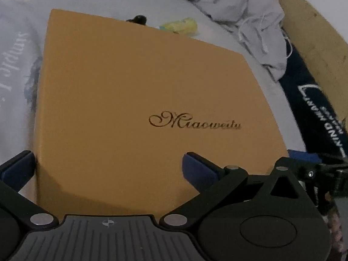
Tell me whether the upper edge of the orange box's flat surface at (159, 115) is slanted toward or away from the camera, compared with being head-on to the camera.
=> Away.
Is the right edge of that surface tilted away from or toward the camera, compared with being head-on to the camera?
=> Away.
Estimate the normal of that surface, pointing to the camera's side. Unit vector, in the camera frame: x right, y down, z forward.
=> (0.49, -0.48, -0.73)
